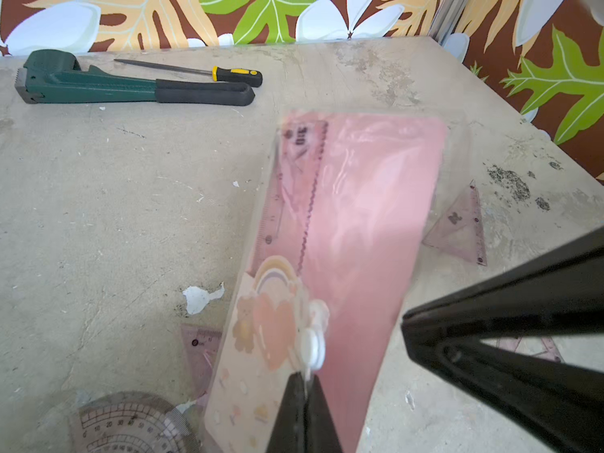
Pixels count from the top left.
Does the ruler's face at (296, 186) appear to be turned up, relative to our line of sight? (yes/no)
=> yes
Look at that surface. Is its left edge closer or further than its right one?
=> further
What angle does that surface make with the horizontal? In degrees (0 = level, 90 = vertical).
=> 51°
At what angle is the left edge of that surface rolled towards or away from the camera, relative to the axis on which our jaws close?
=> away by 35°
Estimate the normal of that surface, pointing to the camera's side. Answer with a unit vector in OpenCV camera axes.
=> [-0.59, -0.14, -0.80]
